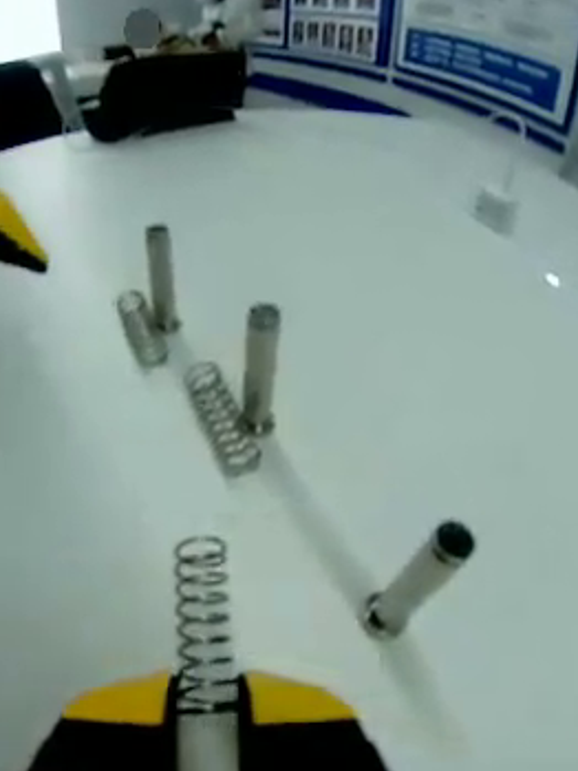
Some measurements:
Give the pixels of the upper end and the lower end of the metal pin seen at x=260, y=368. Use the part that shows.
x=265, y=303 and x=255, y=434

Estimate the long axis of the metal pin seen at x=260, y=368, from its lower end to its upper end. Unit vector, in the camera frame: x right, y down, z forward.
(0.11, -0.71, -0.70)

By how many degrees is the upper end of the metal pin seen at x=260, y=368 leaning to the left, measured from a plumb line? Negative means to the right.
1

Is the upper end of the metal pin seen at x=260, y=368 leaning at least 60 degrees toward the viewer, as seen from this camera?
Nope.

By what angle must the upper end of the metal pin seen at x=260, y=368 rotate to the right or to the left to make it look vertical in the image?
Turn it 4 degrees to the left.

